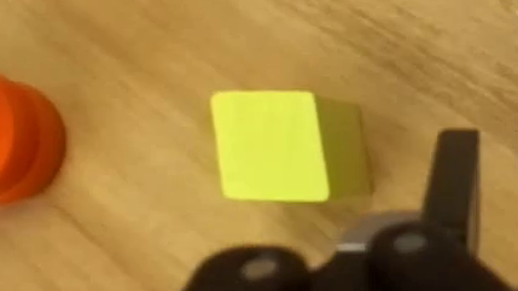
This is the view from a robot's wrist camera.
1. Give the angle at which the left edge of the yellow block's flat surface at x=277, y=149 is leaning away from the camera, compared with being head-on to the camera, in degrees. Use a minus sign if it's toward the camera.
25
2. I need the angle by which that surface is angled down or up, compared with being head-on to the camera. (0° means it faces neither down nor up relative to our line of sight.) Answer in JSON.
{"direction": "up", "degrees": 1}
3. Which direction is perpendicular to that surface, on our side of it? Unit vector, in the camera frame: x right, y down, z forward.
(-0.44, -0.02, -0.90)
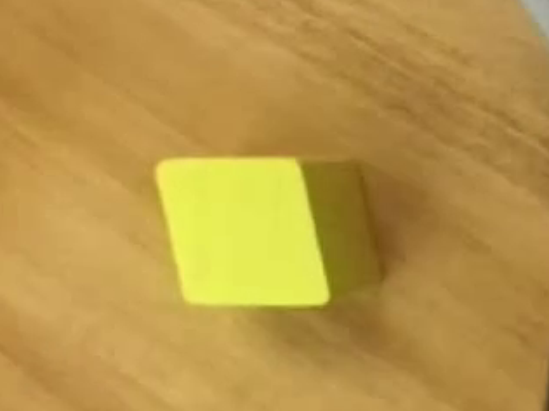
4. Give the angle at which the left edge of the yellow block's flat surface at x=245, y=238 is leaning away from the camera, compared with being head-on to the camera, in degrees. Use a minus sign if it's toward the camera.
23
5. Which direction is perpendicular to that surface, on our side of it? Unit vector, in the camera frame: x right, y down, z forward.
(-0.37, 0.06, -0.93)
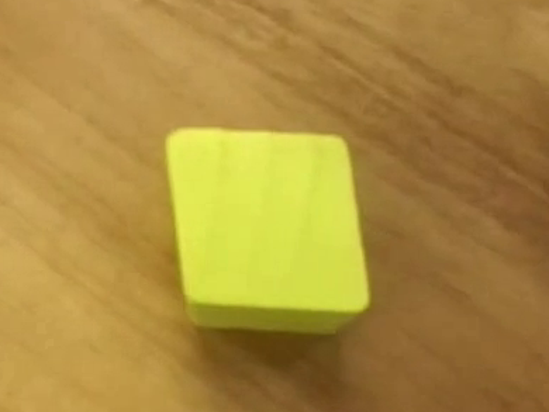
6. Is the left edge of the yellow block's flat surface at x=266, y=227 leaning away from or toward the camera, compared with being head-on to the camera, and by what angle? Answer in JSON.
{"direction": "toward", "degrees": 2}
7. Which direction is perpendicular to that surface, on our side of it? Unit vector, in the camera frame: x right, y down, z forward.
(0.04, -0.21, -0.98)
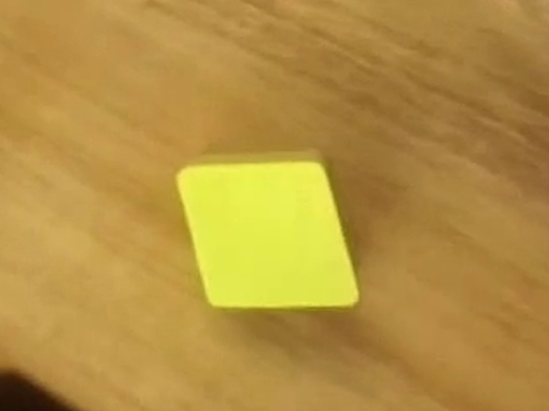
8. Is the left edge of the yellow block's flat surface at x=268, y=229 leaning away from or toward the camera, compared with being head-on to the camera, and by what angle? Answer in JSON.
{"direction": "away", "degrees": 3}
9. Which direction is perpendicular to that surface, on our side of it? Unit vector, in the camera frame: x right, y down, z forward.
(-0.05, 0.11, -0.99)
